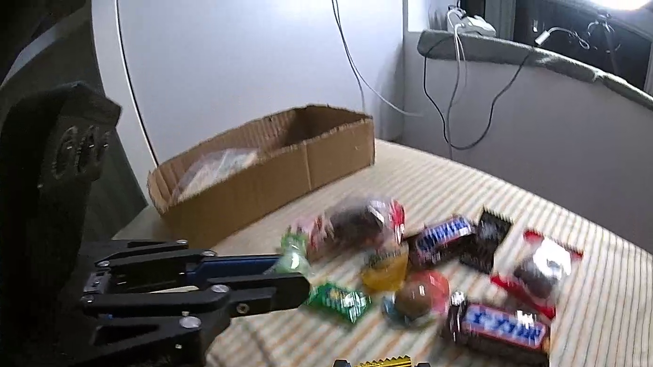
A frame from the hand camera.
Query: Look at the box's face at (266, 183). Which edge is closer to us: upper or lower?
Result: the upper edge
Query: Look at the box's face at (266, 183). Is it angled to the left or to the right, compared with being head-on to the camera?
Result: to the right
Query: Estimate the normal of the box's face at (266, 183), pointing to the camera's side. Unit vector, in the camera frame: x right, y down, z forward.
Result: (0.60, 0.38, -0.71)
